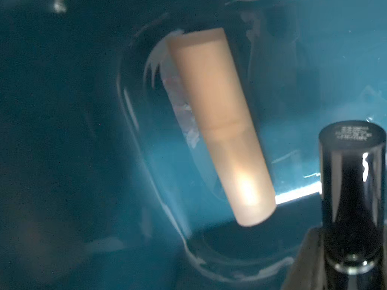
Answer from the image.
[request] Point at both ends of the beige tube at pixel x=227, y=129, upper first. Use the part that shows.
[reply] x=192, y=32 and x=260, y=222
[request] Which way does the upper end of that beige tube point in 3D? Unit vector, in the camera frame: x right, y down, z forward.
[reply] x=-0.36, y=-0.87, z=-0.32
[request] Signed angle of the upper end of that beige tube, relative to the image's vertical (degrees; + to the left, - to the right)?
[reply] 20
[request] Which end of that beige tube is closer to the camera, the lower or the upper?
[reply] Upper.
